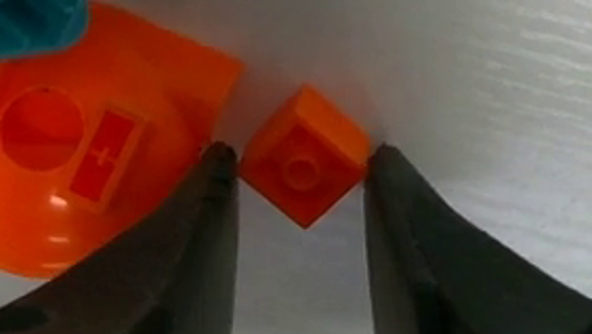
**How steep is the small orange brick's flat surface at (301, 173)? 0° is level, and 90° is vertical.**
0°

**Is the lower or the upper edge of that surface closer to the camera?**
the upper edge

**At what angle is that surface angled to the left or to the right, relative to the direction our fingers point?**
6° to the left

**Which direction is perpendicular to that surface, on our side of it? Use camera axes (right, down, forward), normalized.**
(-0.10, 0.48, -0.87)

